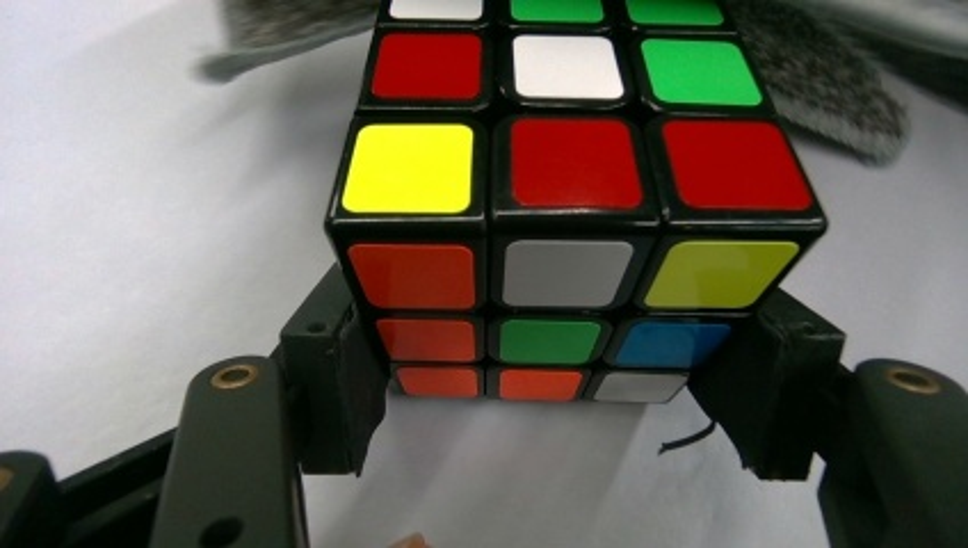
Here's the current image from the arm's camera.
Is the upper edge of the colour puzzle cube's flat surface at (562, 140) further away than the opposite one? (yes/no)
Yes.

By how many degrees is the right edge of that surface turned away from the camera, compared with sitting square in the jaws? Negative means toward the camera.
0

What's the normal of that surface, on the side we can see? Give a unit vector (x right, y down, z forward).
(0.00, -0.51, -0.86)

